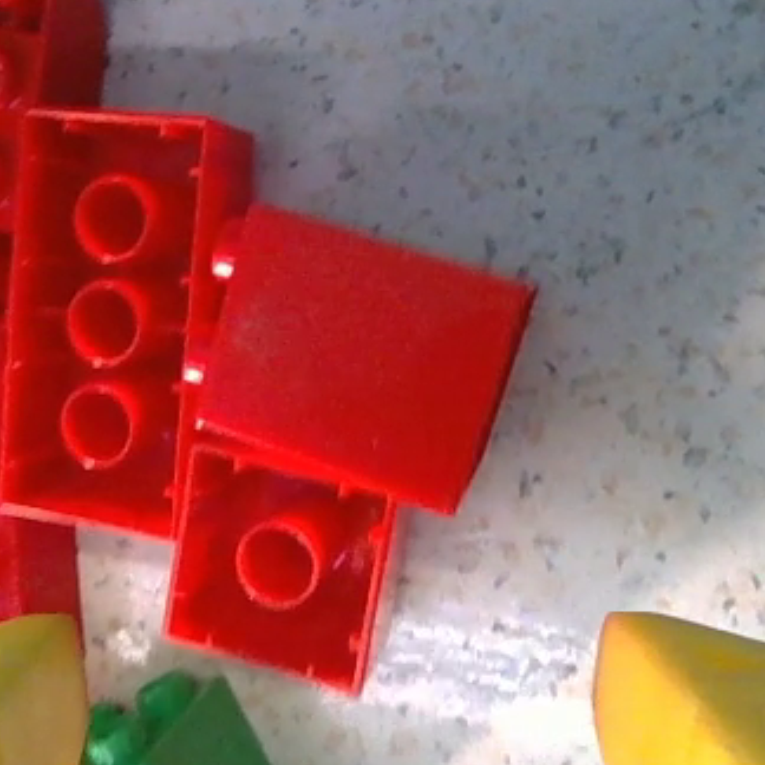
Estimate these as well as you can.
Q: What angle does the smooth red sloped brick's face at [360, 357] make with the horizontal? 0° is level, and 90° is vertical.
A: 1°
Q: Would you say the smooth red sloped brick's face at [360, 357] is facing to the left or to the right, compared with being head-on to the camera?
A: left
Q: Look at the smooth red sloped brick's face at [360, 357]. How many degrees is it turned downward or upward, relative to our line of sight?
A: 7° down
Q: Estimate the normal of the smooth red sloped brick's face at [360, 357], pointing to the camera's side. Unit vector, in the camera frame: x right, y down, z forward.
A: [-0.20, 0.14, -0.97]
